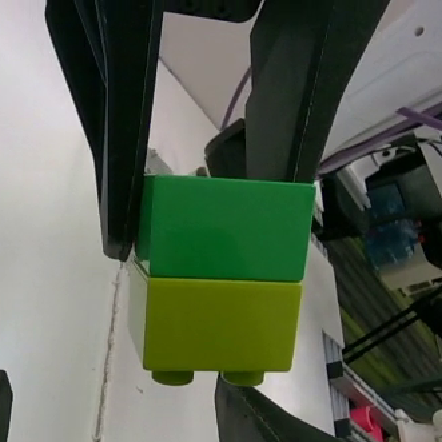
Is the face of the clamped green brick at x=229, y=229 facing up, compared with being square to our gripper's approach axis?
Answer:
Yes
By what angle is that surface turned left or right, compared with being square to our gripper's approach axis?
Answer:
7° right
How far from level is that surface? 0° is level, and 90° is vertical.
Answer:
54°
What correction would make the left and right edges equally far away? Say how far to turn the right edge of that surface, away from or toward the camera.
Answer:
Turn it 16° toward the camera
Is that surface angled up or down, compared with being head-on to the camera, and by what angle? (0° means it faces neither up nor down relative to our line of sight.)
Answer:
4° down
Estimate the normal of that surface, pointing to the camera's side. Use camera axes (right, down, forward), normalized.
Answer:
[0.26, 0.04, -0.96]
